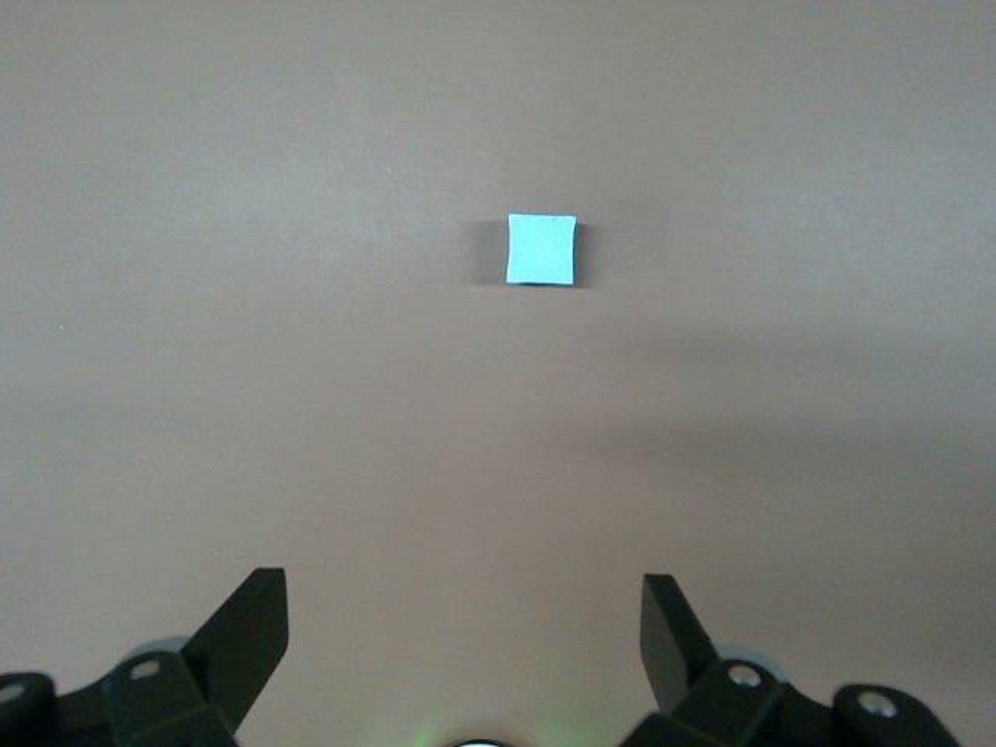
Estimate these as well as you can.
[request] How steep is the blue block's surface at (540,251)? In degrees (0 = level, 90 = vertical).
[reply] 3 degrees
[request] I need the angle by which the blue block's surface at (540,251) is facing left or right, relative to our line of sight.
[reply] right by 4 degrees
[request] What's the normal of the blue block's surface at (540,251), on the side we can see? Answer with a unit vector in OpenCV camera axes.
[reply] (-0.01, 0.20, -0.98)
